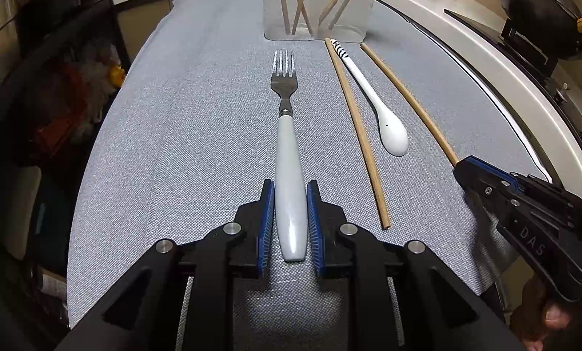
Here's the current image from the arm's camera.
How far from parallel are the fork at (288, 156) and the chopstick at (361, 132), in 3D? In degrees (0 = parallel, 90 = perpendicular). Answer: 3 degrees
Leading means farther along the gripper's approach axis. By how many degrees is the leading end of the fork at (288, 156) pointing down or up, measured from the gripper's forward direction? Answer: 28 degrees up
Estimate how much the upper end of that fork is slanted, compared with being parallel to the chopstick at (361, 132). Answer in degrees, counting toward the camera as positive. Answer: -3
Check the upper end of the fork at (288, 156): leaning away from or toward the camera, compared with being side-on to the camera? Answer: away
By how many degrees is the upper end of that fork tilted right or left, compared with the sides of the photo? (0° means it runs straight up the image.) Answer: 3 degrees left
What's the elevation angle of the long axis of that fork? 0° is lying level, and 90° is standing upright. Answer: 4 degrees
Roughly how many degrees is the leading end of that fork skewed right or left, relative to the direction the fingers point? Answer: 3 degrees left
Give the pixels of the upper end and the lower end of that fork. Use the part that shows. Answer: (283, 50) and (293, 261)
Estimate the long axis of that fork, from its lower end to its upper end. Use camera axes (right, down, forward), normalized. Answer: [-0.04, -0.82, 0.57]
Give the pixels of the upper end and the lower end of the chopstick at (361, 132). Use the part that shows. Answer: (326, 38) and (386, 228)
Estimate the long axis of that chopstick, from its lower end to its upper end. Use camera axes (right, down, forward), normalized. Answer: [-0.03, -0.85, 0.53]
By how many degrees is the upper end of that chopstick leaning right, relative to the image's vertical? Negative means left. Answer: -18
